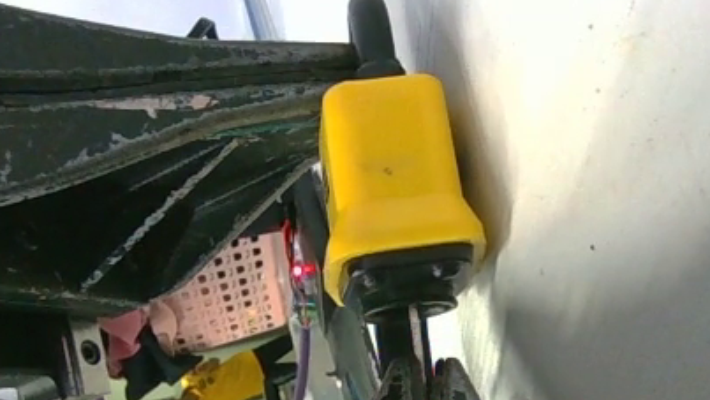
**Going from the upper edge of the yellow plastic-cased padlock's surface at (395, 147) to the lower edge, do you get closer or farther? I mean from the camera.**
closer

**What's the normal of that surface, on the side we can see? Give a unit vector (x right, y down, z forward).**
(-0.03, -0.35, -0.94)

